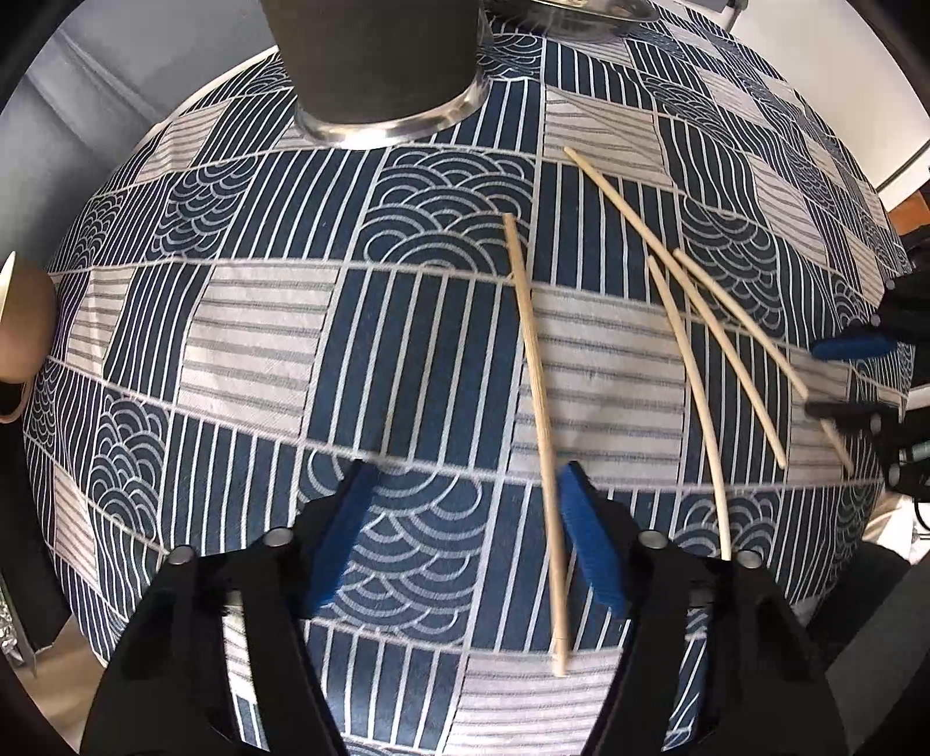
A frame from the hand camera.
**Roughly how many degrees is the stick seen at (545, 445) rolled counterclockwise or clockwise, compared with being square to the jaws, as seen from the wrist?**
CCW by 7°

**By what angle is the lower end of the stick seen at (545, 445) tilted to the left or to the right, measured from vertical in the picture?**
right by 7°

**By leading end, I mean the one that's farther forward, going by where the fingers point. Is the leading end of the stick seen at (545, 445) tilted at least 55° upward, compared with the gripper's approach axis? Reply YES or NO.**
YES

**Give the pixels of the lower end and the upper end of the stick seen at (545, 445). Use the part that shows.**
(561, 676) and (507, 213)

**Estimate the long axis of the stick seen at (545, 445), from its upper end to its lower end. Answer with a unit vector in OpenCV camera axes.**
(0.11, 0.98, -0.18)

